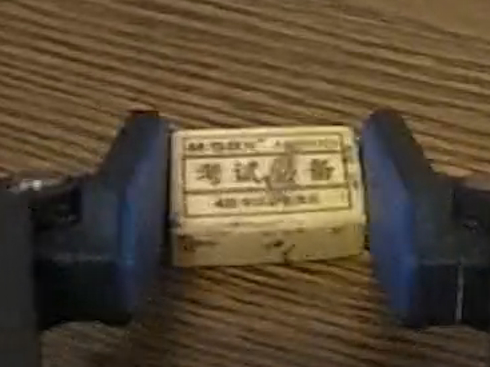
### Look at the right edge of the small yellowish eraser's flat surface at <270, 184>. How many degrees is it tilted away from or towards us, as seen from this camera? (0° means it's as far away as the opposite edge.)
away by 4°

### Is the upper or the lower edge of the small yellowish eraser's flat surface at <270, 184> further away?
upper

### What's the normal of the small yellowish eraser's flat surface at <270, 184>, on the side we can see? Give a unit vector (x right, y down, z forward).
(0.03, -0.68, -0.74)

